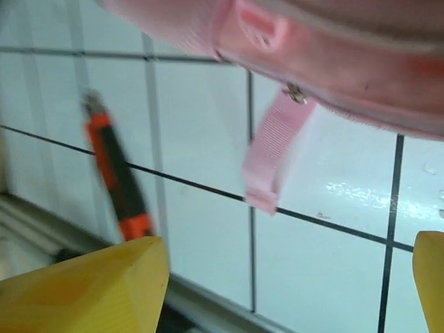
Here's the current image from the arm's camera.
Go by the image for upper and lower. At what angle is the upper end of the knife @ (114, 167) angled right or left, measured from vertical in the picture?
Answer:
left by 20 degrees
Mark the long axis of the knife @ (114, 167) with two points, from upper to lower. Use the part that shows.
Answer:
(86, 92) and (141, 240)
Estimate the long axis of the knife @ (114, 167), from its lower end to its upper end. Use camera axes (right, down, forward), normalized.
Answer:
[-0.38, -0.92, 0.05]
